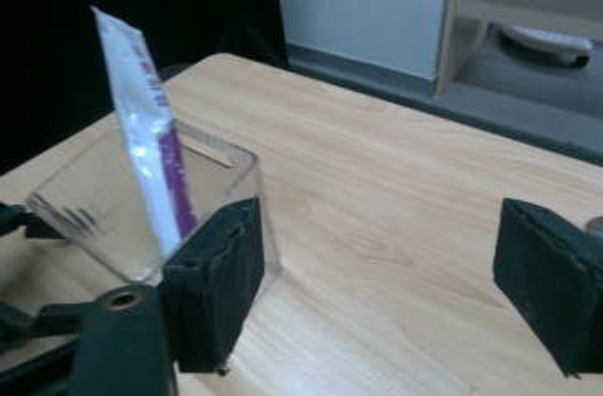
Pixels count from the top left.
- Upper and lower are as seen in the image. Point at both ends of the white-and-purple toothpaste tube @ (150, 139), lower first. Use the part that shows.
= (182, 251) and (113, 7)
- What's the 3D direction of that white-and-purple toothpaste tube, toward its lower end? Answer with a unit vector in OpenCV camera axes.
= x=0.17, y=0.96, z=0.24
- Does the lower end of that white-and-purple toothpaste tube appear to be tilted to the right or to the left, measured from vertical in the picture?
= right
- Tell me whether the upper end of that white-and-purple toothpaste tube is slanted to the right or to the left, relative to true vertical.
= right
